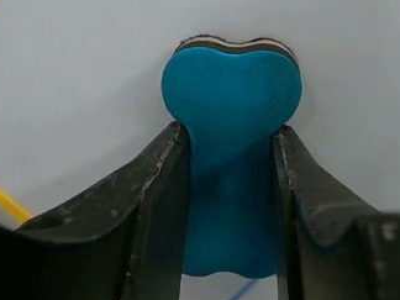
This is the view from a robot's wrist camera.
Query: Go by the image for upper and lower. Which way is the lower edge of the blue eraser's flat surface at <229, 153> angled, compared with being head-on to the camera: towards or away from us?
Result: away
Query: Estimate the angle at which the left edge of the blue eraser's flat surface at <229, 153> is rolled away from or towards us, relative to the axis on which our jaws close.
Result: away by 2°
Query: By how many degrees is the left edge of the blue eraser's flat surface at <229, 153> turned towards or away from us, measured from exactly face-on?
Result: away by 6°
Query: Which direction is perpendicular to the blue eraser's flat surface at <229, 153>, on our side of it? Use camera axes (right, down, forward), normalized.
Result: [-0.15, 0.32, -0.93]
